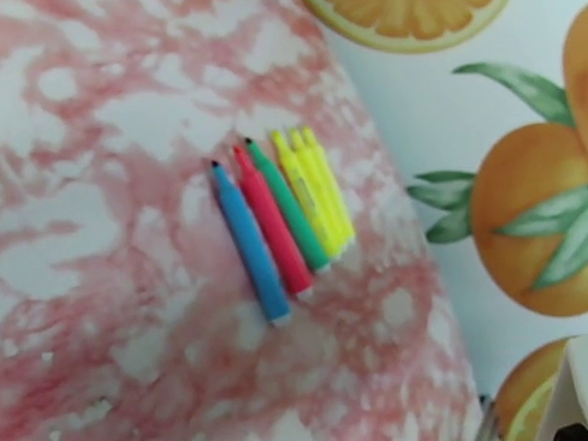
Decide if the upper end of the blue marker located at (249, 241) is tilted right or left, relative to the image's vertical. left
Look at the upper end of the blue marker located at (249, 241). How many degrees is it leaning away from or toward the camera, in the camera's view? away from the camera by 5°
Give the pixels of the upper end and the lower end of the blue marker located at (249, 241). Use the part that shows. (213, 162) and (284, 322)
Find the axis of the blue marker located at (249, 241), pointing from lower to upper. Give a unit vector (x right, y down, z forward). [-0.40, -0.91, 0.08]
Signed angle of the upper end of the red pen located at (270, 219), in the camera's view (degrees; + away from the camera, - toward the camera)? 7
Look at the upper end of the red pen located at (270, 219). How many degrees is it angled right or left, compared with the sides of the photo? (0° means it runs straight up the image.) left by 25°
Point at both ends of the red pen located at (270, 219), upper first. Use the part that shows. (235, 146) and (303, 294)
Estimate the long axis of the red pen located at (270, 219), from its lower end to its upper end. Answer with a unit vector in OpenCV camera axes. [-0.41, -0.91, 0.09]
